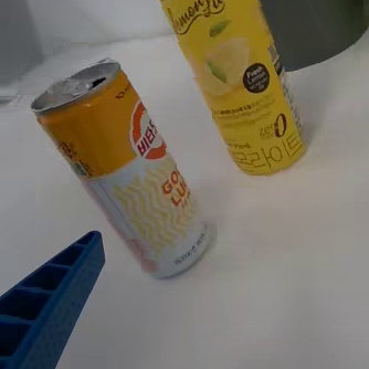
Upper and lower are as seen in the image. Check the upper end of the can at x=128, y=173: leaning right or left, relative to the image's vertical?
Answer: left
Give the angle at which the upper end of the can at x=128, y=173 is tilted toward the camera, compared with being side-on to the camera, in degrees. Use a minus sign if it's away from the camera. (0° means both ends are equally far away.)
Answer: 27
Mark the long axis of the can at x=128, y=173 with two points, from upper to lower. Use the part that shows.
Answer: x=70, y=75 and x=186, y=268
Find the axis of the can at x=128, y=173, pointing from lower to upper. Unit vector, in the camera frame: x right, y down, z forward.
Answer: (-0.41, -0.76, -0.50)
